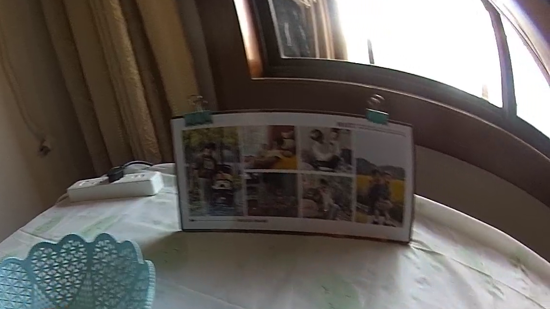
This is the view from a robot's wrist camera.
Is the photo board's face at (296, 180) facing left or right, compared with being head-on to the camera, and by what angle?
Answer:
Right by 4°.
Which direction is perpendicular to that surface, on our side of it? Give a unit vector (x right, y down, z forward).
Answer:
[0.00, -0.04, -1.00]
